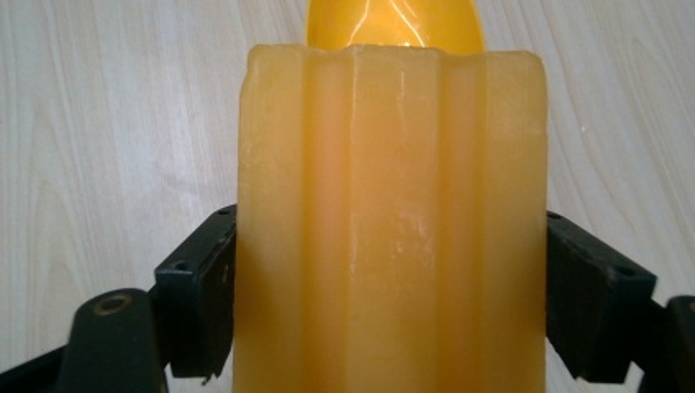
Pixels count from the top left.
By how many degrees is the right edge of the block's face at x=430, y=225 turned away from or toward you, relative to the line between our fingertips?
2° away from me
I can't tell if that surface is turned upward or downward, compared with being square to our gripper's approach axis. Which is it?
upward
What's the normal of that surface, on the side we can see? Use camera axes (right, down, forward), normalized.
x=0.05, y=0.01, z=-1.00
